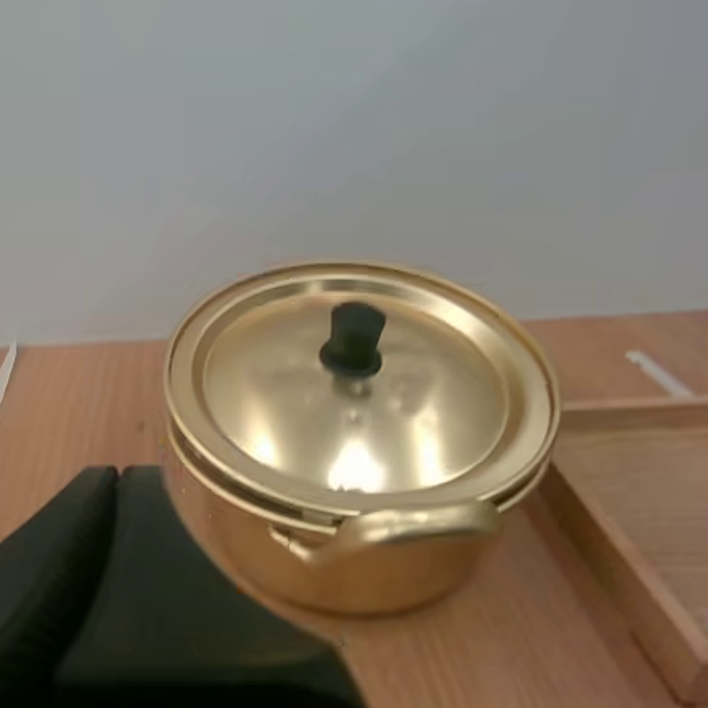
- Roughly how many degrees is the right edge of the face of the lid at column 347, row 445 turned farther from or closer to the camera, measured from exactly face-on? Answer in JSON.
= {"direction": "farther", "degrees": 6}
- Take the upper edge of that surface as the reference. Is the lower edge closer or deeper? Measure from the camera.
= Closer
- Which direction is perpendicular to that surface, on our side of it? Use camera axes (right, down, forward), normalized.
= [0.08, -0.77, -0.64]
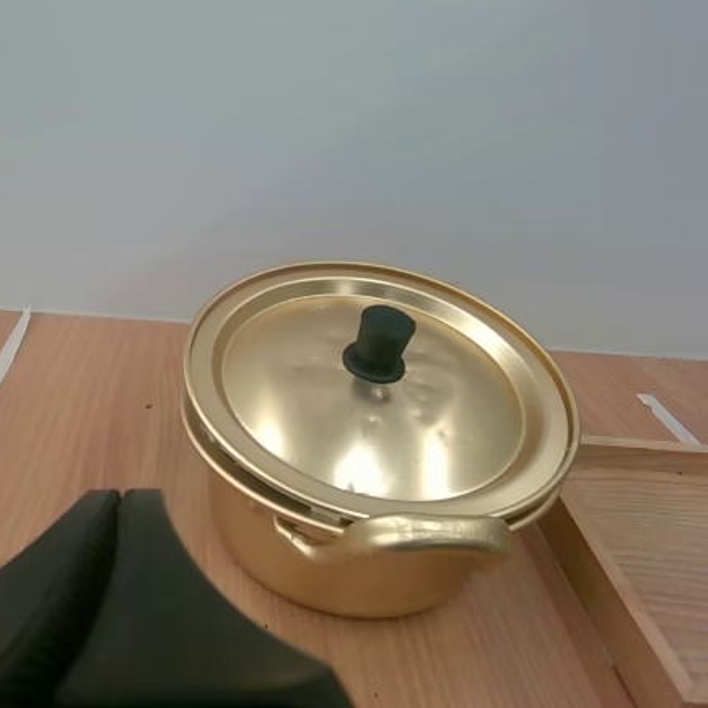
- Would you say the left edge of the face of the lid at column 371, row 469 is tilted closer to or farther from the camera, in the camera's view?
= Closer
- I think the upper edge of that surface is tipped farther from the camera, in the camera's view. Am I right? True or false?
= True
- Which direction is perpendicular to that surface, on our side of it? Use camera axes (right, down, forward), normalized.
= [0.24, -0.77, -0.59]
